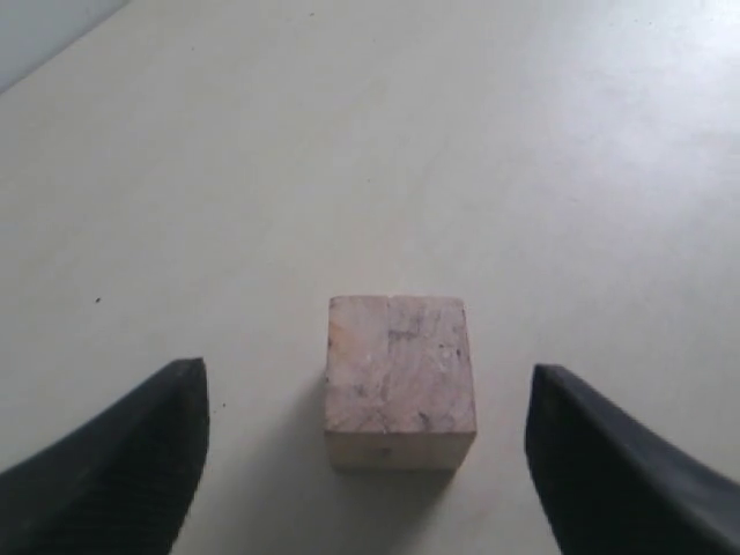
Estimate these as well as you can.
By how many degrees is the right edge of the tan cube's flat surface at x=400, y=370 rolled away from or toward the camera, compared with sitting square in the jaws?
0°.
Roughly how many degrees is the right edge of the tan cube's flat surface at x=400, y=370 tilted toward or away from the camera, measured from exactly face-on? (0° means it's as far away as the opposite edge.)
Away from the camera by 4°.
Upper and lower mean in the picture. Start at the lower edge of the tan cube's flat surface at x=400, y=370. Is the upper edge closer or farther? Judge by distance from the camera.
Farther.
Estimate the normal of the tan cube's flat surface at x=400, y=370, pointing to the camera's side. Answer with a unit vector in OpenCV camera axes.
(0.01, -0.53, -0.84)
